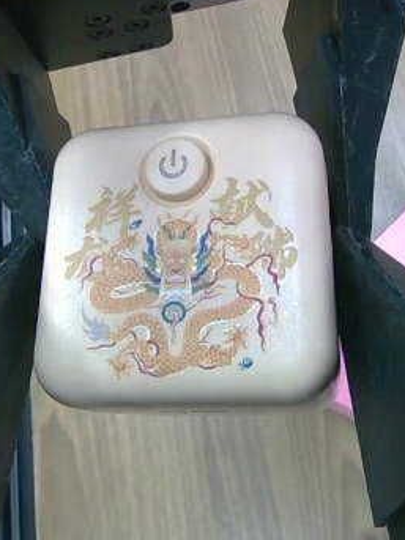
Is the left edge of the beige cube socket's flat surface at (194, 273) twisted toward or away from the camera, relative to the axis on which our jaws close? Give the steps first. Normal (right, down, forward): x=-0.18, y=-0.23, z=-0.96
Line between the fingertips: x=1.00, y=-0.01, z=-0.03
Result: away
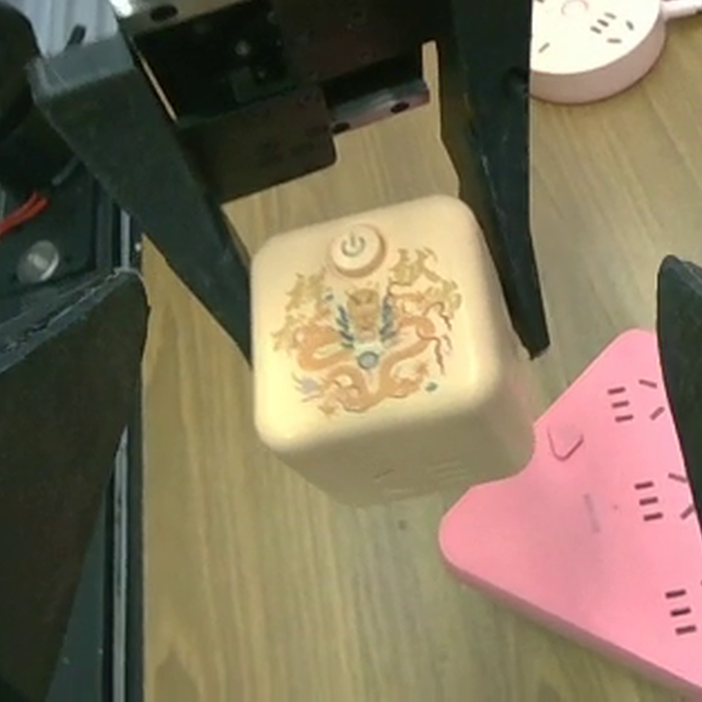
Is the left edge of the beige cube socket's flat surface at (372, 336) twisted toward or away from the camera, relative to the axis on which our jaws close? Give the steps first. Normal (right, down, forward): x=-0.28, y=-0.39, z=-0.88
Line between the fingertips: x=1.00, y=0.00, z=-0.10
Result: away
